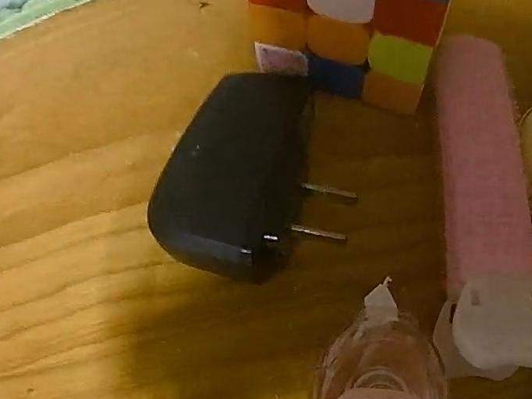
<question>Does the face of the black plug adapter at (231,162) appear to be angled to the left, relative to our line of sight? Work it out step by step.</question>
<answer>Normal (right, down, forward): x=-0.10, y=-0.44, z=-0.89
Result: Yes.</answer>
